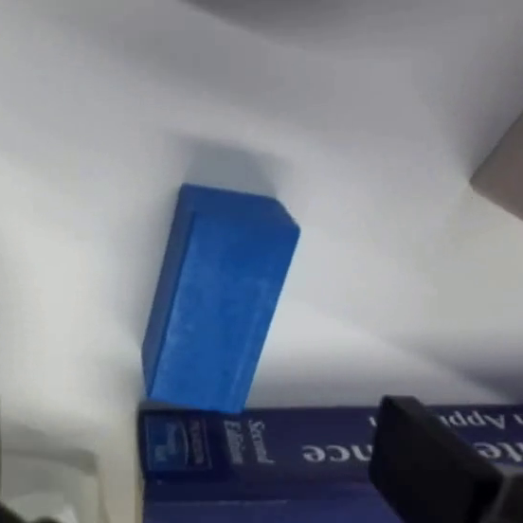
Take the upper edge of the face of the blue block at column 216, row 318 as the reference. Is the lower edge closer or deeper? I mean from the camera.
deeper
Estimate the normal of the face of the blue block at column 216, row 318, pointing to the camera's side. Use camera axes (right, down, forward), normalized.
(0.17, 0.29, -0.94)
